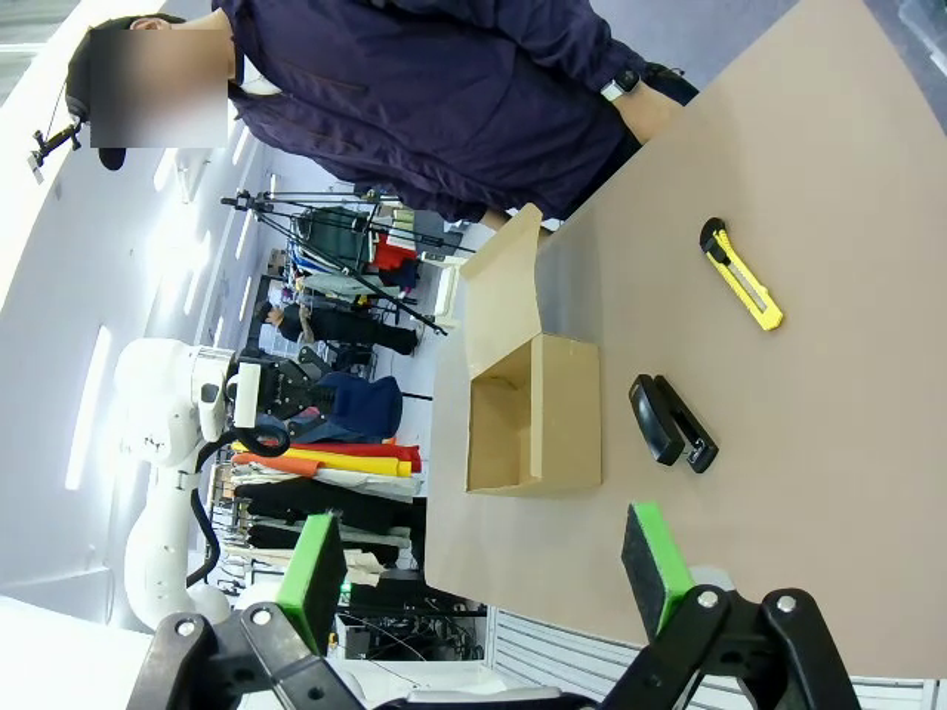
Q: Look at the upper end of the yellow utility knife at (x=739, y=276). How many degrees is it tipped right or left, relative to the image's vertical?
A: Left by 37°
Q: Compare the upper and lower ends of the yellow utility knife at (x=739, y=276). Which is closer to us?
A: The lower end
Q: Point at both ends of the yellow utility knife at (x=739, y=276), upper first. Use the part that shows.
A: (x=700, y=226) and (x=775, y=327)
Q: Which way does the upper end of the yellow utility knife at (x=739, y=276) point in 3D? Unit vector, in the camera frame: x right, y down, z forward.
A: [-0.17, -0.73, 0.67]
